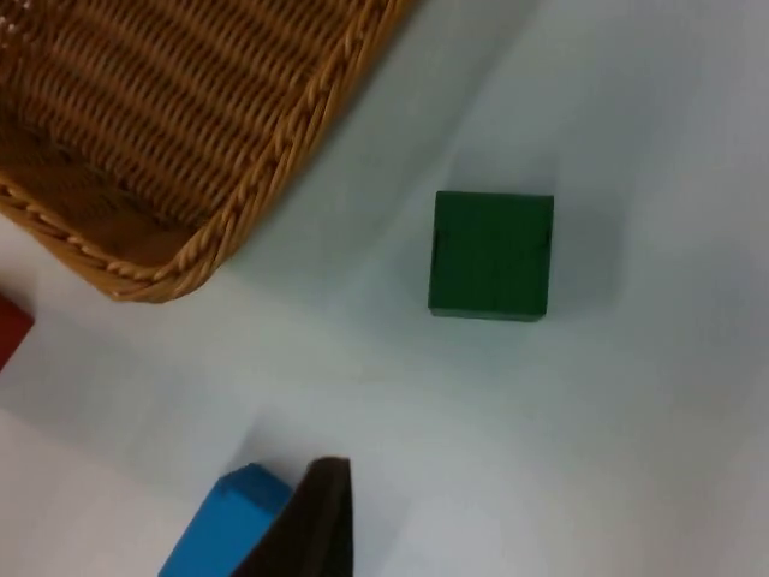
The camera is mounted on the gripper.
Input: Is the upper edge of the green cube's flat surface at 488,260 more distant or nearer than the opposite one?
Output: more distant
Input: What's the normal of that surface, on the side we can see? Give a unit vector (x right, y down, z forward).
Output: (-0.13, -0.11, -0.99)
